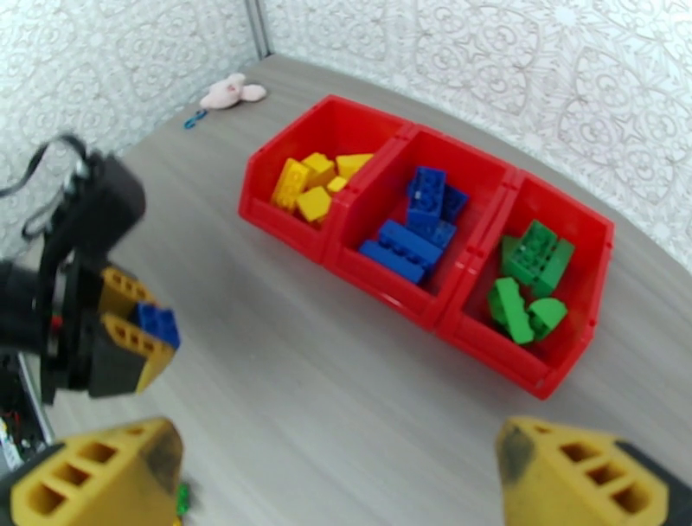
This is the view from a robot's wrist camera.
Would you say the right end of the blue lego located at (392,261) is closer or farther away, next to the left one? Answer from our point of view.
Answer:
closer
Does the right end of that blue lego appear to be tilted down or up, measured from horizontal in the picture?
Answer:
down
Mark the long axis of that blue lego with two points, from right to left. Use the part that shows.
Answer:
(422,278) and (362,244)
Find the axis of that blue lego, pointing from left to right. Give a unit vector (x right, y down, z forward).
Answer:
[0.81, 0.47, -0.36]
